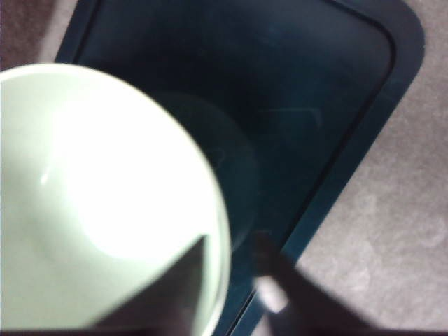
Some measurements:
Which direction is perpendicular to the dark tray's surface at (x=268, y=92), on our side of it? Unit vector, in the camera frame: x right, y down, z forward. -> x=-0.20, y=0.14, z=-0.97
